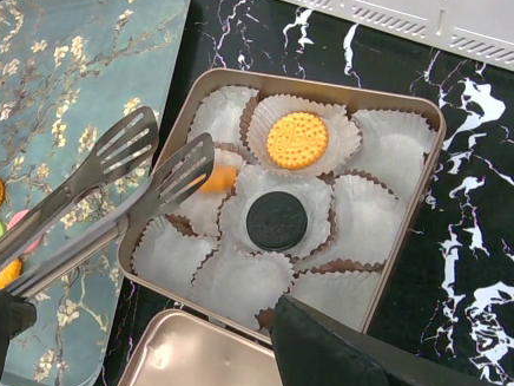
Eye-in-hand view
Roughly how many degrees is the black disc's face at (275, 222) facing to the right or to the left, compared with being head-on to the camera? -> Left by 10°
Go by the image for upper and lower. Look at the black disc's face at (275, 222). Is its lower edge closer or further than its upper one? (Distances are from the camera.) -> Closer
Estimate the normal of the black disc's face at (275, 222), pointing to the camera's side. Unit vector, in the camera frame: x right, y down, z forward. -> x=-0.21, y=-0.36, z=-0.91
